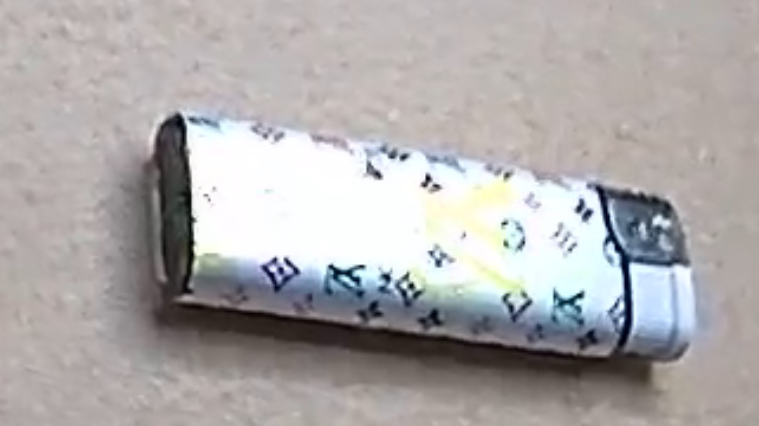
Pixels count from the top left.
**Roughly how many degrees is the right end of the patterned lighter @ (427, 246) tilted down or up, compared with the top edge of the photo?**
down by 9°

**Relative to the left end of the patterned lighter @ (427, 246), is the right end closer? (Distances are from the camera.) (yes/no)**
no

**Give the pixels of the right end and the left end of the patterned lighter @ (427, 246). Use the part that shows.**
(702, 291) and (146, 204)

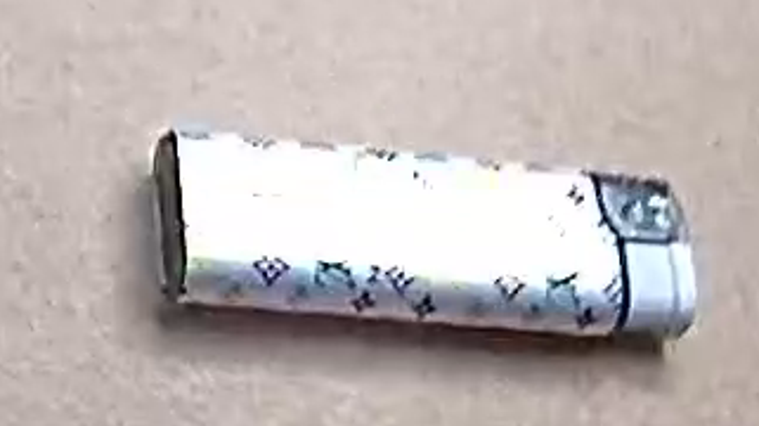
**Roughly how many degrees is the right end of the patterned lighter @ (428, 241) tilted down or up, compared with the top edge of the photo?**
down by 6°

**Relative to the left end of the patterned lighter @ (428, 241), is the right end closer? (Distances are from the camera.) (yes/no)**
no

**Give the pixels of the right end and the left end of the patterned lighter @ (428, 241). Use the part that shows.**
(699, 271) and (151, 214)

